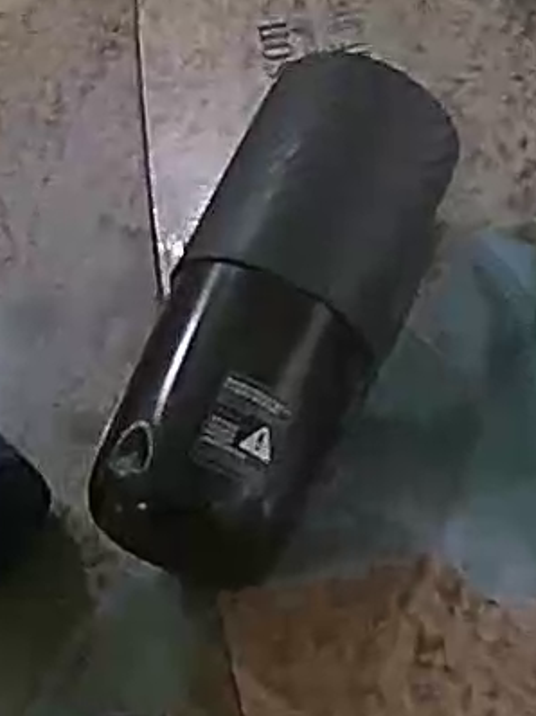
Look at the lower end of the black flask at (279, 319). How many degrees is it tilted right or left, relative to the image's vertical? left by 24°
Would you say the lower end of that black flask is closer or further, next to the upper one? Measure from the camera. closer
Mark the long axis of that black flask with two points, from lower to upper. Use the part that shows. (173, 572) and (398, 72)
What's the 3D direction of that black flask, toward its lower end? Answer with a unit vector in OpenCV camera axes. (-0.38, 0.85, -0.36)
